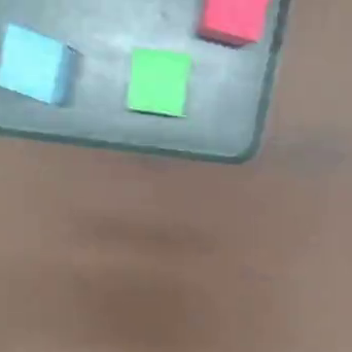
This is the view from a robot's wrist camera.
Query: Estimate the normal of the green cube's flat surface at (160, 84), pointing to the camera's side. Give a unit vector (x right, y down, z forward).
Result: (0.03, 0.18, -0.98)
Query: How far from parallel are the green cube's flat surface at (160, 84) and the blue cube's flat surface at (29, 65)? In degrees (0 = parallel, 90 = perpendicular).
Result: 3 degrees
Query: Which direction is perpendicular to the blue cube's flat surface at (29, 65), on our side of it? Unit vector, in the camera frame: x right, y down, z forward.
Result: (0.07, 0.21, -0.98)
